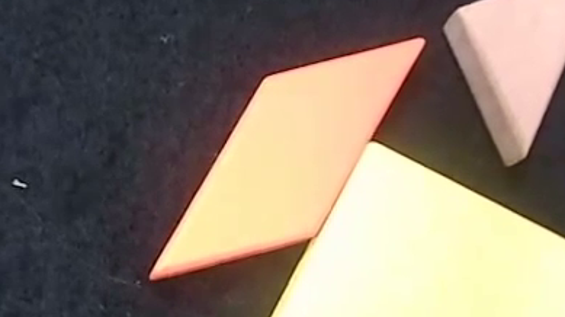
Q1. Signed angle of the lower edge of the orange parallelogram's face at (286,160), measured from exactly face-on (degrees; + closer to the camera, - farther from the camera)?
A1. 19

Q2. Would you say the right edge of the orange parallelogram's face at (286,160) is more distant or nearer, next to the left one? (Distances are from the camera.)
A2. more distant

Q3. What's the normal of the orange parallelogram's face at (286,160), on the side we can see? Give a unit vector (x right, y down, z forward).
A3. x=0.23, y=-0.31, z=-0.92

